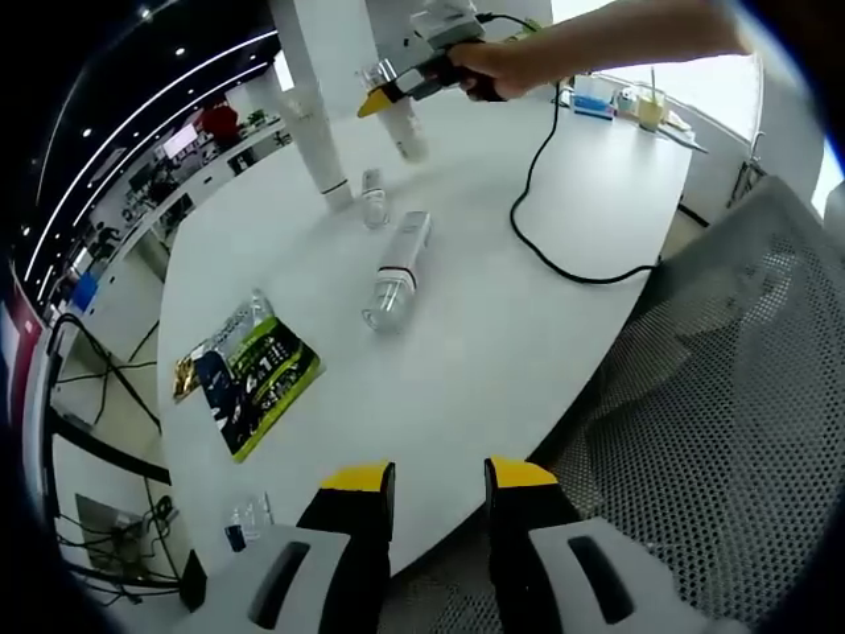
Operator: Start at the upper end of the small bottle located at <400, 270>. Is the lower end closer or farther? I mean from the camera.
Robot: Closer
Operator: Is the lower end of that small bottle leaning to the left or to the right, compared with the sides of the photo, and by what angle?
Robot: To the left by 17 degrees
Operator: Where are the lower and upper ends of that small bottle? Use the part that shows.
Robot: <382, 332> and <419, 209>
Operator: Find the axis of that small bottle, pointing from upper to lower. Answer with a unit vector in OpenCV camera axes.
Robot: [-0.18, 0.85, -0.49]
